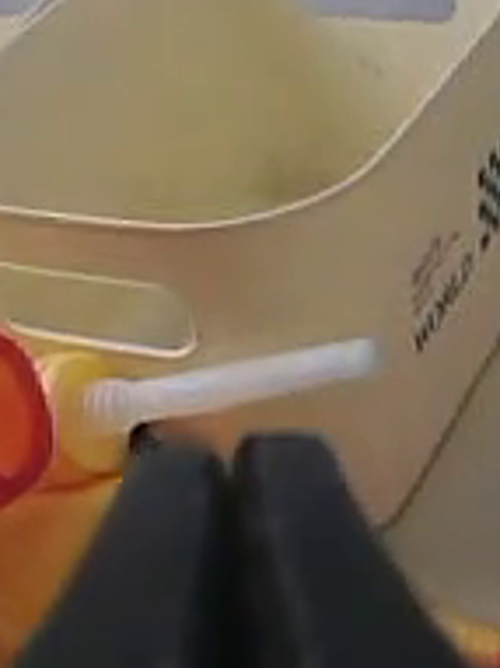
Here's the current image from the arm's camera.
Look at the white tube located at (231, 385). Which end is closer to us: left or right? Right.
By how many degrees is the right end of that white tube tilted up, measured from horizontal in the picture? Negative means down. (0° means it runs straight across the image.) 11
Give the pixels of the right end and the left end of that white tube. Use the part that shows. (377, 356) and (84, 413)
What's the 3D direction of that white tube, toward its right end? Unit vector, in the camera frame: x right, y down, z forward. x=0.92, y=-0.19, z=-0.35
